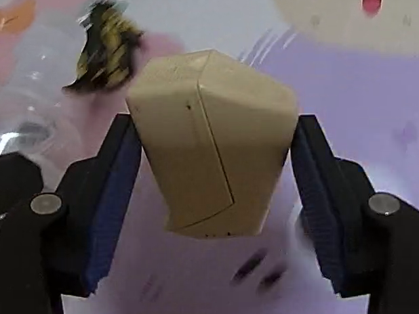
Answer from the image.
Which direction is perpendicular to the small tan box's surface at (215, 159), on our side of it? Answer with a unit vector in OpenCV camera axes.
[-0.03, 0.66, -0.75]
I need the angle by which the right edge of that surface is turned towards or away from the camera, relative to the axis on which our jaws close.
1° towards.
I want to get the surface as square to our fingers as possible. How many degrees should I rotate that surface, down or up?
Turn it 6° up.
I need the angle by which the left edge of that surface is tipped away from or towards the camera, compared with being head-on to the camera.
2° away.
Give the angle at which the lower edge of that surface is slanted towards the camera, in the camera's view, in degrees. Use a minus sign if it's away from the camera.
-42
